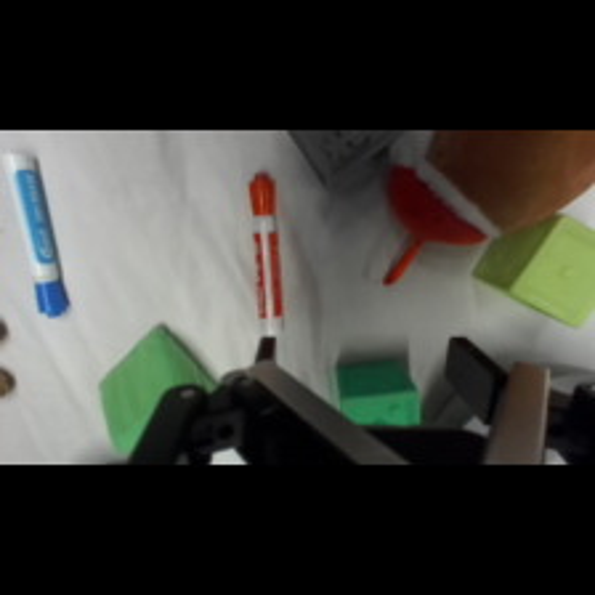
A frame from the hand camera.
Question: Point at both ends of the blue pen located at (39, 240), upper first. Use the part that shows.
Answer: (20, 154) and (56, 317)

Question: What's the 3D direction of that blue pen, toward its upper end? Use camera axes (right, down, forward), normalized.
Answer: (-0.06, -0.98, -0.20)

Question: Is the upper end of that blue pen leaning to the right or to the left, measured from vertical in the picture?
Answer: Left

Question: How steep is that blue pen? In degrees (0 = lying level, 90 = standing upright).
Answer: 1 degree

